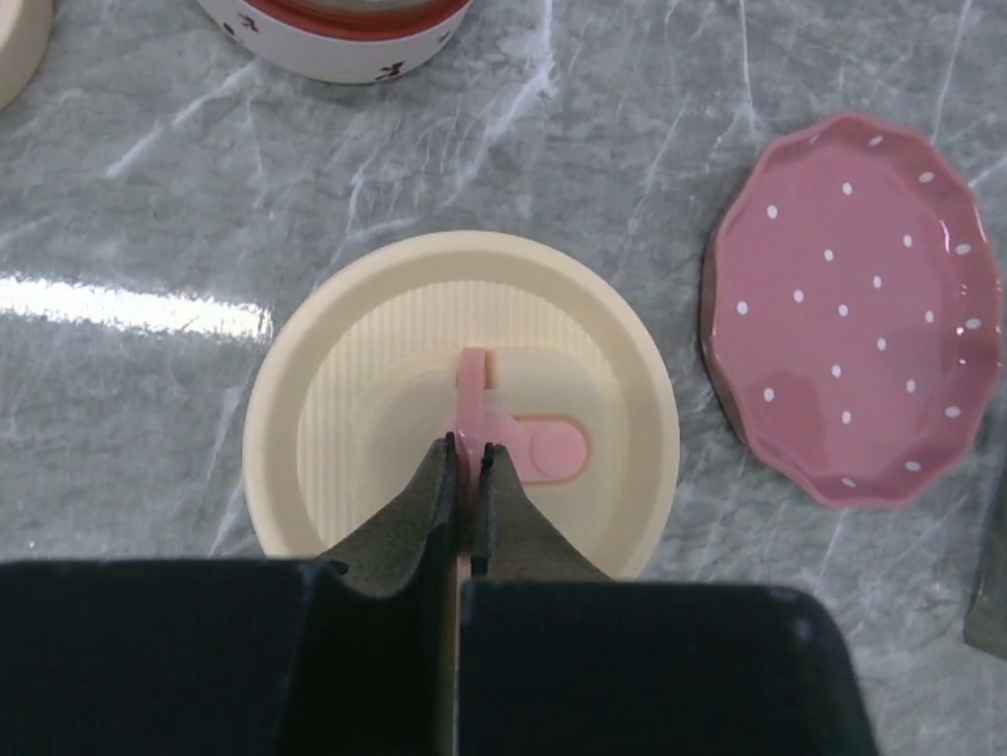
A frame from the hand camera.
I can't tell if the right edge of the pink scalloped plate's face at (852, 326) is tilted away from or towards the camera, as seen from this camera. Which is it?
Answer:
Away from the camera.
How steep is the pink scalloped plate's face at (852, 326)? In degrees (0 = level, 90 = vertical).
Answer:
1°.
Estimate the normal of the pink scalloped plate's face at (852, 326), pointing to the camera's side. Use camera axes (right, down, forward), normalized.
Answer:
x=0.33, y=-0.01, z=-0.94
